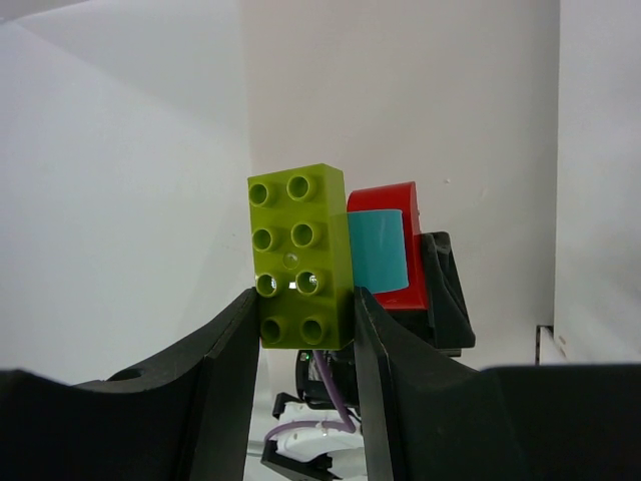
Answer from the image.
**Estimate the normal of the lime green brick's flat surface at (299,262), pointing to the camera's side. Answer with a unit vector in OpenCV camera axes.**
x=-0.29, y=-0.05, z=-0.96

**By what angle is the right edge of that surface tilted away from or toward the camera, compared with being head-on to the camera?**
20 degrees toward

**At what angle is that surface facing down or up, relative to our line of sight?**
0 degrees

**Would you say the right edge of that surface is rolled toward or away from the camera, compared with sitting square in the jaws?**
toward

